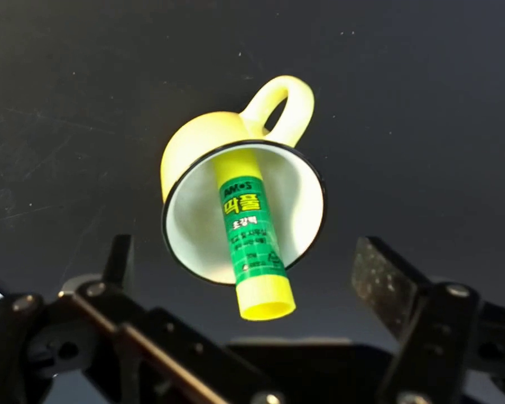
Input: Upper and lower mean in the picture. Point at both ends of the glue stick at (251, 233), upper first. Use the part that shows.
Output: (233, 150) and (270, 319)
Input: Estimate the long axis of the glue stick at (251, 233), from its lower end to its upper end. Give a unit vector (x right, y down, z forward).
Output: [-0.19, -0.86, 0.47]
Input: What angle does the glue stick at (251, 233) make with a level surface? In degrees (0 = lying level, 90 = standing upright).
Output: 57°
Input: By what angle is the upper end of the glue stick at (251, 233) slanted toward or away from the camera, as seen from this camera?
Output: 25° away from the camera
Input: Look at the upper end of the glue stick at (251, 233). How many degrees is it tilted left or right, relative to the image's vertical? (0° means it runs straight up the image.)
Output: 12° left
